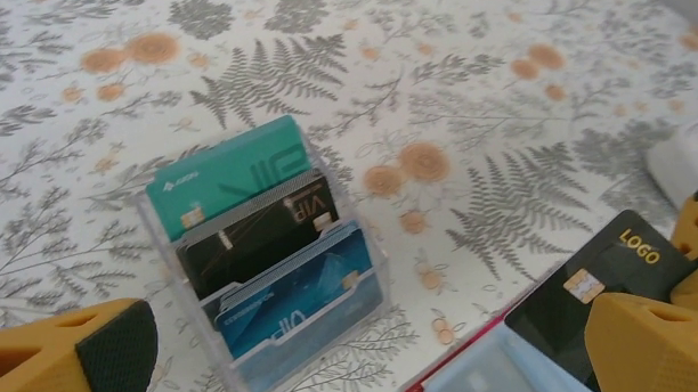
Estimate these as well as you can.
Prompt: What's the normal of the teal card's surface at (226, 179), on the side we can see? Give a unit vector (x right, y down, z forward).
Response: x=0.52, y=0.12, z=-0.85

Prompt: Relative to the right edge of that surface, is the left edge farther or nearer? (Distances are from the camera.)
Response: Nearer.

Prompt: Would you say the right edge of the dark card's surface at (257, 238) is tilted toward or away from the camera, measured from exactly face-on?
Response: Away.

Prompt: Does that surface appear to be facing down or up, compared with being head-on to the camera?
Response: Down.

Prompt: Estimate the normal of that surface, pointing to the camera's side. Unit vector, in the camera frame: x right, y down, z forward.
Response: x=0.55, y=0.21, z=-0.81

